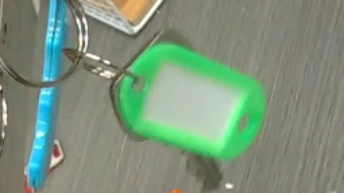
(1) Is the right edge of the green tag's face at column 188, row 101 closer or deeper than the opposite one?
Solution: Deeper
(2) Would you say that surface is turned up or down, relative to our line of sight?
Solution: Down
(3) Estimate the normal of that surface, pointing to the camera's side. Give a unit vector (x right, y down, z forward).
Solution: x=0.56, y=0.30, z=-0.77
